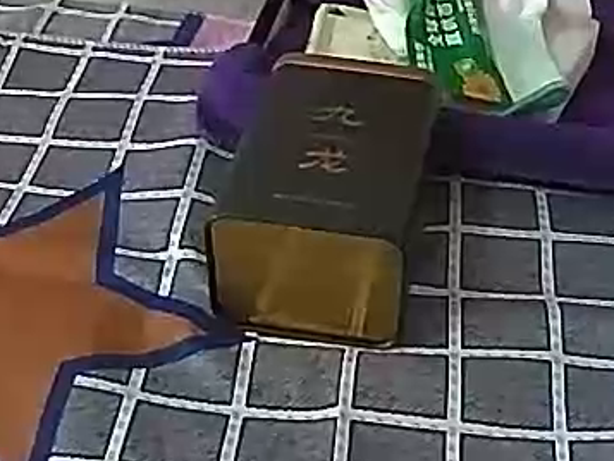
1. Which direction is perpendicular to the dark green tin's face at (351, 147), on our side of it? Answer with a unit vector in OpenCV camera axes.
(0.00, -0.75, -0.67)
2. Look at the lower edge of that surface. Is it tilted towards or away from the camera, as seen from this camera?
towards
